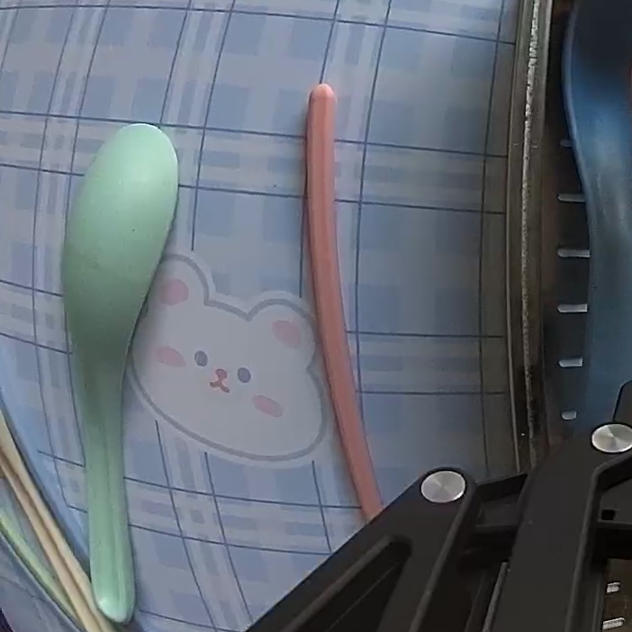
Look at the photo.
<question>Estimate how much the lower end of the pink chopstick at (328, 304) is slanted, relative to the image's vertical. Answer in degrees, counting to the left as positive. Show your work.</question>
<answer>Ends: lower (375, 518); upper (322, 84)
Result: -7</answer>
